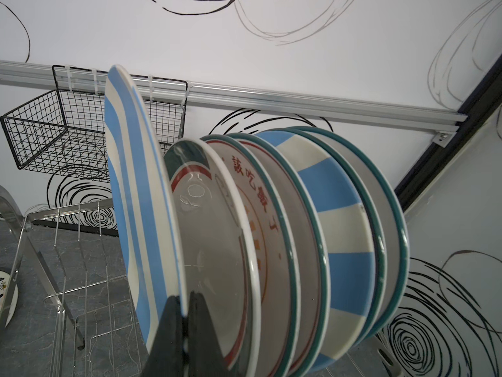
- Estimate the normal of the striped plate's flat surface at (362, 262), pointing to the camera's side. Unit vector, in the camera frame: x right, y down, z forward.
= (-0.67, -0.09, -0.74)
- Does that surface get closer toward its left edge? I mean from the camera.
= No
